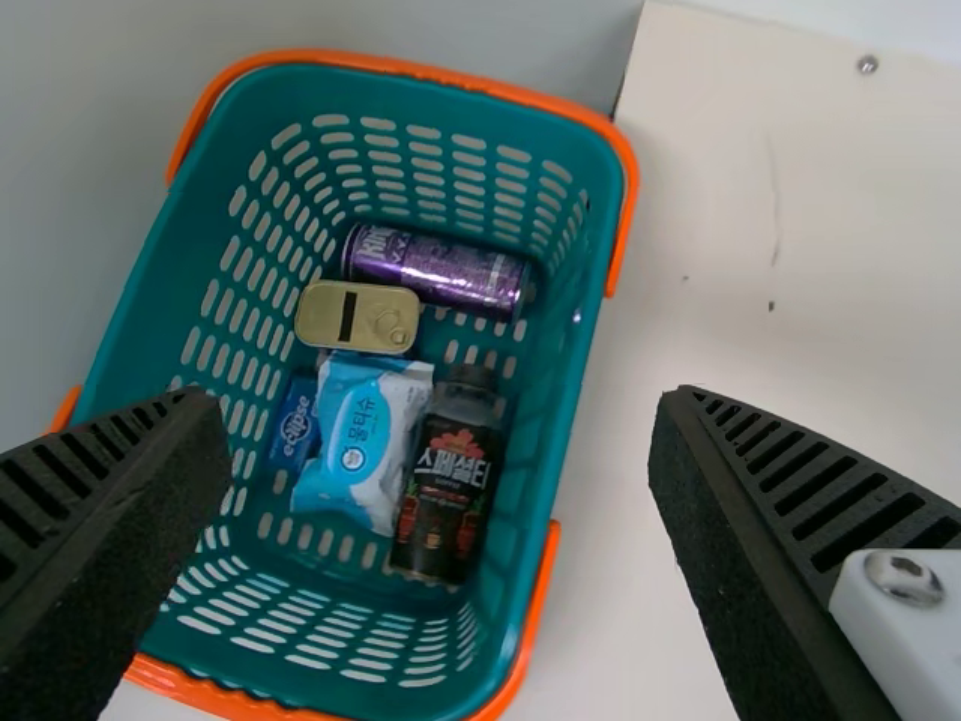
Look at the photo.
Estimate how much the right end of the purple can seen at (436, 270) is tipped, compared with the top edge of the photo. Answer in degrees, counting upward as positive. -16
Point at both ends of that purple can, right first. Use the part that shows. (524, 295) and (345, 245)
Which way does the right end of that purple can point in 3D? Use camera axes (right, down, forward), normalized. [0.96, 0.28, -0.05]
